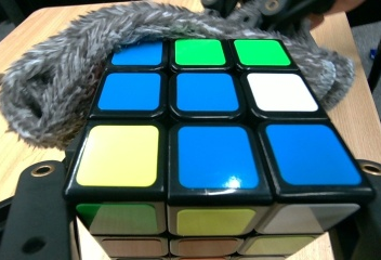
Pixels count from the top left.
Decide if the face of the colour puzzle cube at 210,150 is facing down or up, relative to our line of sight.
Up.
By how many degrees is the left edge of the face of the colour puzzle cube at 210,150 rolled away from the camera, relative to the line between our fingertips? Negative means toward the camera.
1
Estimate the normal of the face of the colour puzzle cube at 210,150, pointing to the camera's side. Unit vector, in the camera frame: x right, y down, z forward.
[0.04, -0.57, -0.82]
